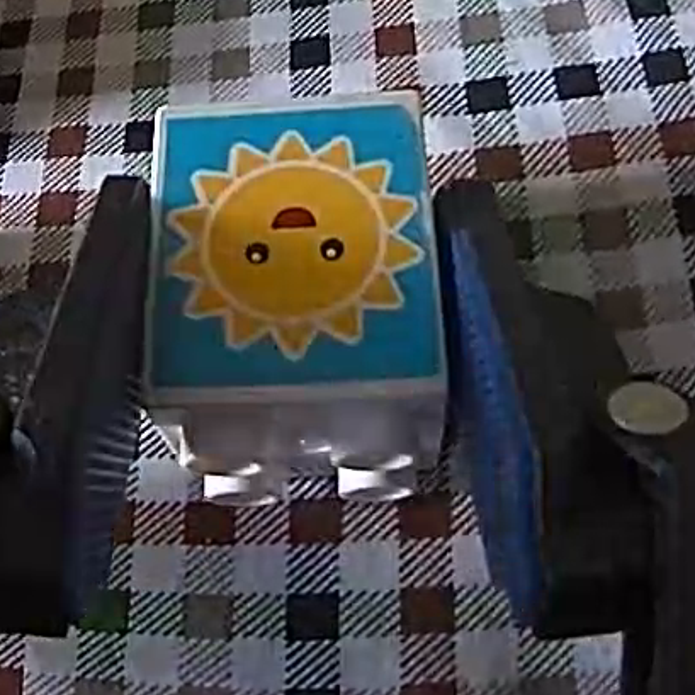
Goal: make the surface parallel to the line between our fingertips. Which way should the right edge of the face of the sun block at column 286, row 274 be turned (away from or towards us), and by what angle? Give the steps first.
Normal (right, down, forward): (-0.05, -0.33, -0.94)
Line between the fingertips: (1.00, -0.01, 0.06)
Result: turn it away from us by 6 degrees

